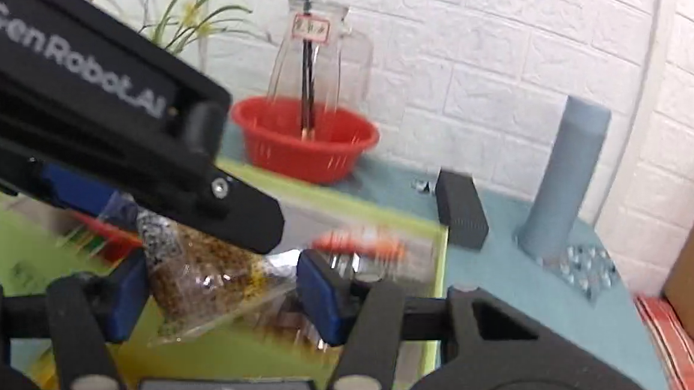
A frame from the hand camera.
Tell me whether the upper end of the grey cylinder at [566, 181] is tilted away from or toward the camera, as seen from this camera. Toward.
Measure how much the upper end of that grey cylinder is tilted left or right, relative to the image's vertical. 19° right.
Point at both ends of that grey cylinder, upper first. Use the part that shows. [589, 101] and [535, 259]
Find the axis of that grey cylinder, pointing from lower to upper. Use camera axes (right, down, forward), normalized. x=0.21, y=-0.89, z=-0.40
